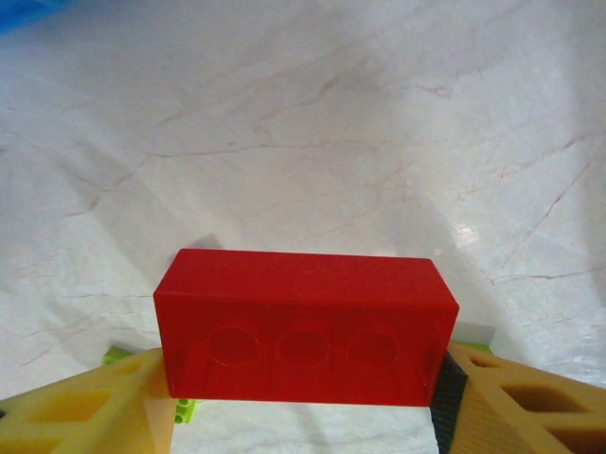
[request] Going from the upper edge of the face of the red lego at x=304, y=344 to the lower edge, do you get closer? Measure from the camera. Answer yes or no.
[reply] No.
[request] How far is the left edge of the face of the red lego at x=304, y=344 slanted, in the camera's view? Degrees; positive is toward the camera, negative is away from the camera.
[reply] 0
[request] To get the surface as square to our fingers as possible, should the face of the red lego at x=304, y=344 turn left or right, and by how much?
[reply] 0°.
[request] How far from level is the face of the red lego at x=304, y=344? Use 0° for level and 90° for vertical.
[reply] 5°.
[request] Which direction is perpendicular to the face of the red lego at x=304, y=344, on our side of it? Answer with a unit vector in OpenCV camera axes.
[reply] (0.00, 0.38, -0.93)
